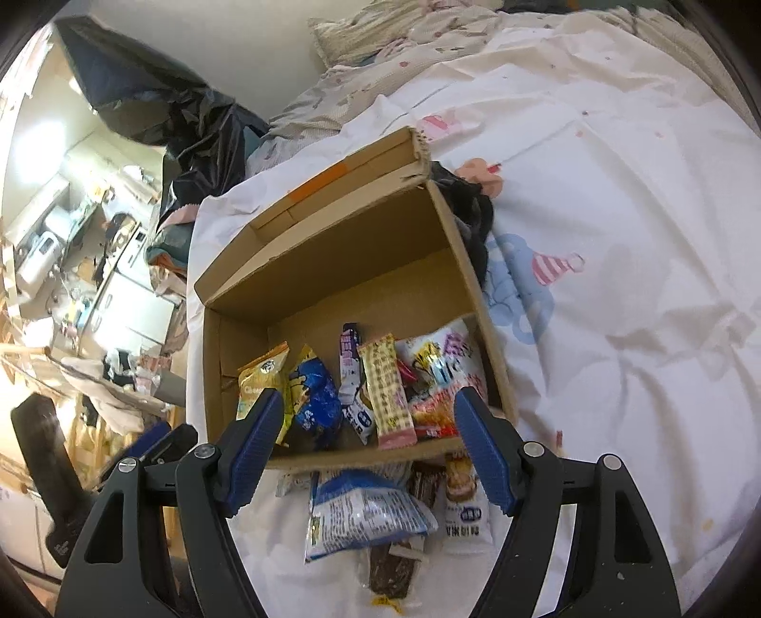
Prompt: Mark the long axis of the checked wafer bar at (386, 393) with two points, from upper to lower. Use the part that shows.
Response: (372, 339) and (400, 448)

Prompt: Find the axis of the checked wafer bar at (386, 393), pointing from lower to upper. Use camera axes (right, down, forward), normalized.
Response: (-0.23, -0.81, 0.54)

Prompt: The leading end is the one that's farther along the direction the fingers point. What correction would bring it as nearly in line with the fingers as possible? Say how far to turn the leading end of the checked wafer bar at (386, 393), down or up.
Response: turn it 42 deg down

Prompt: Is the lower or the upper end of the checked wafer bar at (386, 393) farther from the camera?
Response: upper

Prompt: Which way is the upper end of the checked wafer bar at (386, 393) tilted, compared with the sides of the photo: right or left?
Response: left

